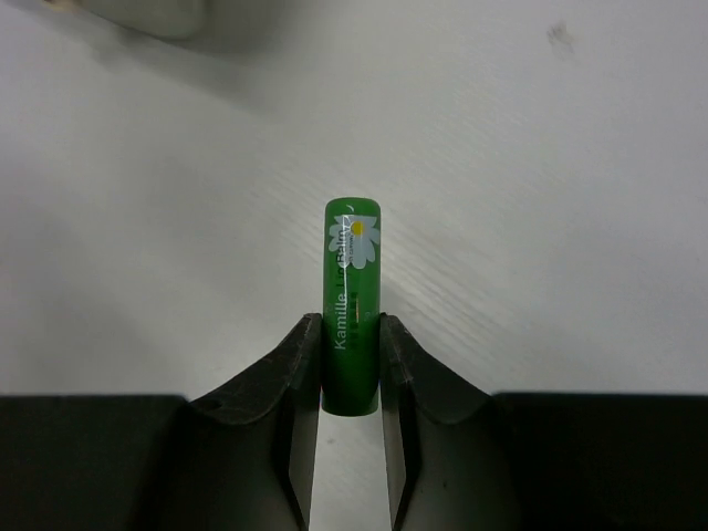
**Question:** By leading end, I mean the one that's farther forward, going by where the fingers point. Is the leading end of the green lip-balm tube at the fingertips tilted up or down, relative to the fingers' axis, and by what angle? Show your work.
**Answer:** Ends: upper 352,197; lower 348,416
Axis, lower to upper (right, down, forward): x=0.02, y=-1.00, z=0.03
Fingers: x=0.00, y=-0.76, z=0.65
Result: 39 deg up

